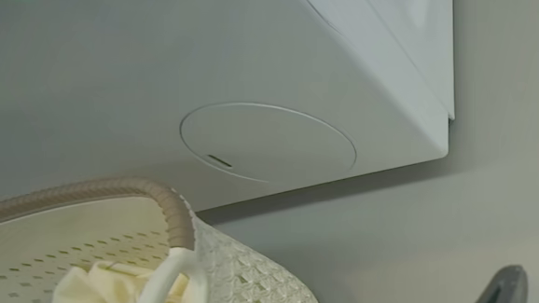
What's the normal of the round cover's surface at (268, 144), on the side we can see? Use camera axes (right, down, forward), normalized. [-0.12, 0.85, -0.52]
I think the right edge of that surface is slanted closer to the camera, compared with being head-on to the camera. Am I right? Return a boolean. true
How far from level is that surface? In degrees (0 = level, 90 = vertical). 88°
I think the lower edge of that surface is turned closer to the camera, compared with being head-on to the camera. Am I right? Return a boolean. false
